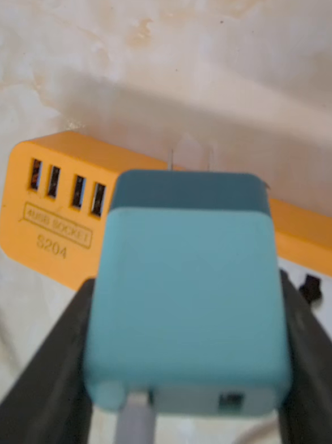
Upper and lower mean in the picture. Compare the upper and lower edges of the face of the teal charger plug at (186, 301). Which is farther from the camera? The upper edge.
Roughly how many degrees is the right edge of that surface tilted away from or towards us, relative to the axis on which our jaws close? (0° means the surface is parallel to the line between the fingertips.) Away from us by 3 degrees.
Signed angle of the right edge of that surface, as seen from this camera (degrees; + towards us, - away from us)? -3
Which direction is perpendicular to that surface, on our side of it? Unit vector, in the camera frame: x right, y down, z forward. (0.00, -0.43, -0.90)
